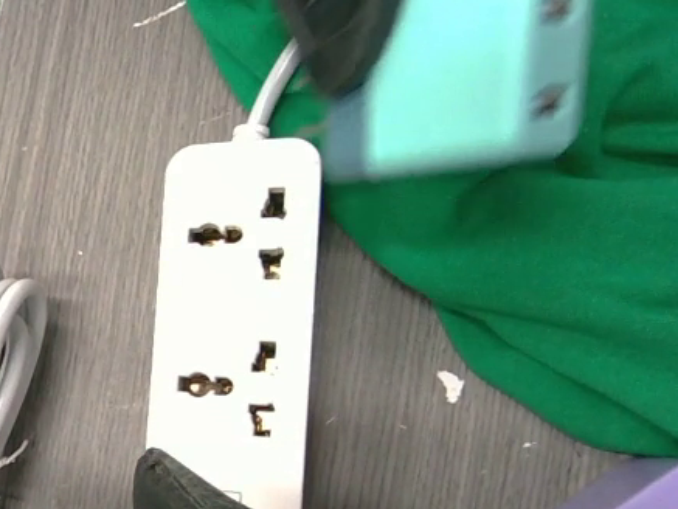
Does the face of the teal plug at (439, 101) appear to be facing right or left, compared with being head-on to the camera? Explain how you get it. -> Normal (right, down, forward): [-0.54, 0.17, -0.82]
Result: Left.
